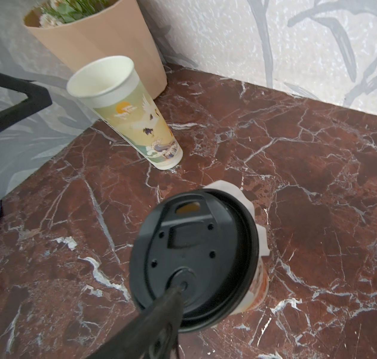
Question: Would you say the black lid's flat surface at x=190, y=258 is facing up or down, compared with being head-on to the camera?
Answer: up

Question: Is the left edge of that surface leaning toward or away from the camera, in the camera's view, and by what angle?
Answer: 30° away from the camera

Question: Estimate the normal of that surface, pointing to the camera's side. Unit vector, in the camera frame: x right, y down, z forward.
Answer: [-0.48, -0.46, -0.75]

